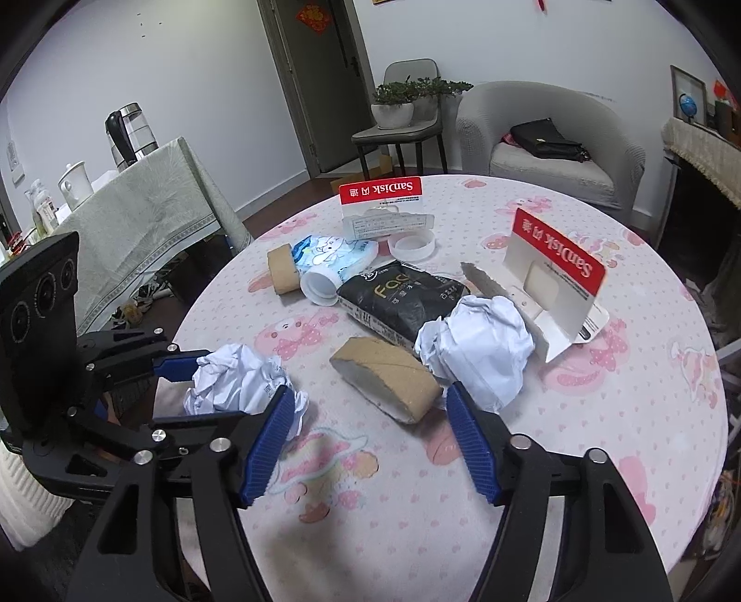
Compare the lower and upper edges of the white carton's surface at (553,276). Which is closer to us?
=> the upper edge
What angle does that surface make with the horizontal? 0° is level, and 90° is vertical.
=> 86°
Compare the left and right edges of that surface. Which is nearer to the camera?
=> the right edge
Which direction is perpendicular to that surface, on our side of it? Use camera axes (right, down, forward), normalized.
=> x=-0.92, y=0.33, z=-0.20
